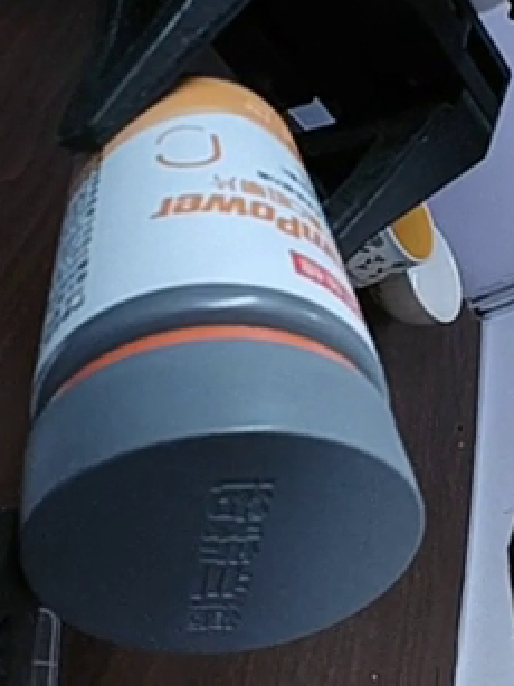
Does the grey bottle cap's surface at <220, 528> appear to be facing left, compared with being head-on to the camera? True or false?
false
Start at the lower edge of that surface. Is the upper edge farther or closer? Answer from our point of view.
closer
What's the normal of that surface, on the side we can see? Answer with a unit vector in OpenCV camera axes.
x=0.12, y=0.63, z=-0.77
